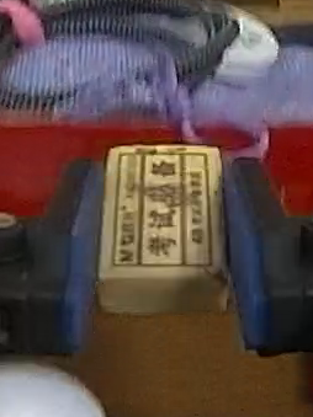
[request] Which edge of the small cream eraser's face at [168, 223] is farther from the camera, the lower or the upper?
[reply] upper
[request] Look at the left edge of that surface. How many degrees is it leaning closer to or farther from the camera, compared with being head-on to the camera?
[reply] 3 deg farther
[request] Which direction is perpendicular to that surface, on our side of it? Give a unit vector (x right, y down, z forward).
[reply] (-0.06, -0.58, -0.81)
